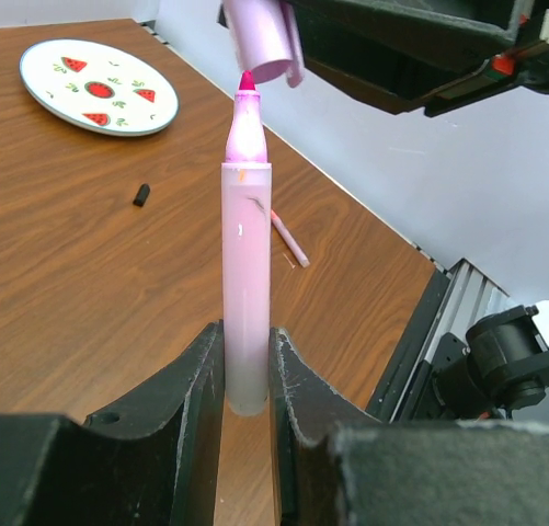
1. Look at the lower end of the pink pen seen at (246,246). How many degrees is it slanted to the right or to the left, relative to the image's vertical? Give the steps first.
Ends: lower (245,415); upper (247,71)
Result: 0 deg
